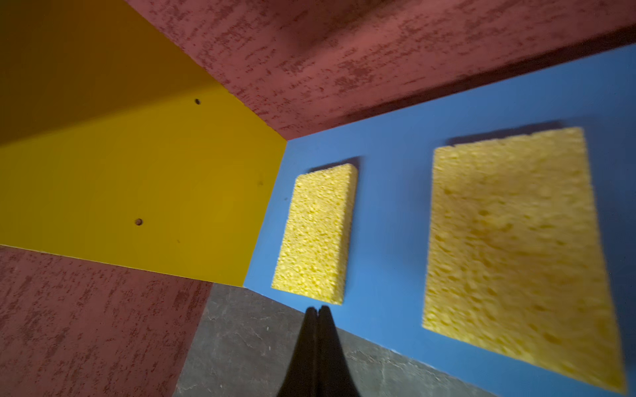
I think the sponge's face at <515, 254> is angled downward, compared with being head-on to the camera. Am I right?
Nope.
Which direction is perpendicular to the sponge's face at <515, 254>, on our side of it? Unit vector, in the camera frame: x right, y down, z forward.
(-0.59, -0.38, -0.71)
